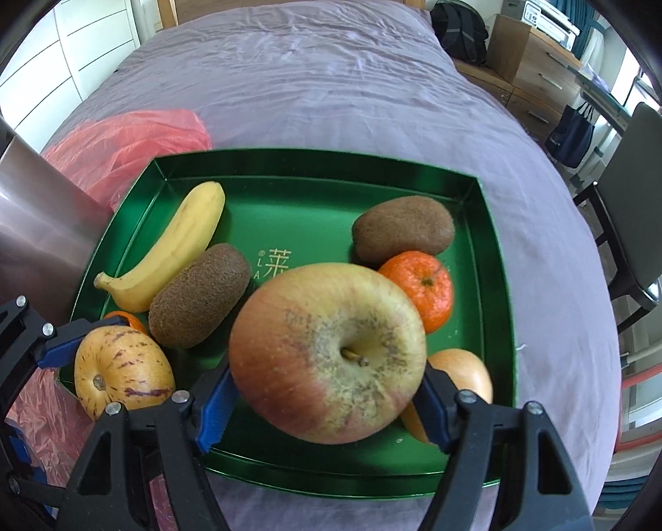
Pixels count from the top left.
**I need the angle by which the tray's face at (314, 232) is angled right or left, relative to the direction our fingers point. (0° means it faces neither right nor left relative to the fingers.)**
1° left

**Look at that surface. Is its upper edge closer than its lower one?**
No

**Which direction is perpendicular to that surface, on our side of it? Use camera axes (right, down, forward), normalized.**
x=0.02, y=-0.47, z=-0.88

